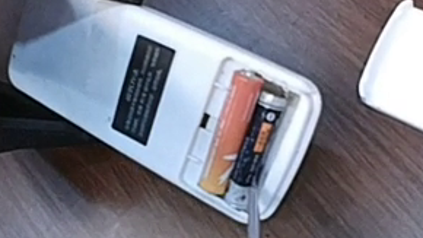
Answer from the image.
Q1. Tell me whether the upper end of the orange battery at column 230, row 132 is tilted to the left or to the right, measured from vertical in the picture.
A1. right

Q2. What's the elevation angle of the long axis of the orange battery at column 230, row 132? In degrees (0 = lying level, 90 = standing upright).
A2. 30°

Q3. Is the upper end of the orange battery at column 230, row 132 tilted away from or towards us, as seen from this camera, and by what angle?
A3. 20° towards

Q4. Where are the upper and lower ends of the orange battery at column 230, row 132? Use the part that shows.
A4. column 251, row 71 and column 210, row 193

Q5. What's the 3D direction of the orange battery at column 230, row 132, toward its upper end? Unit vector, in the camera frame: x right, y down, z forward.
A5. x=0.28, y=-0.90, z=-0.32

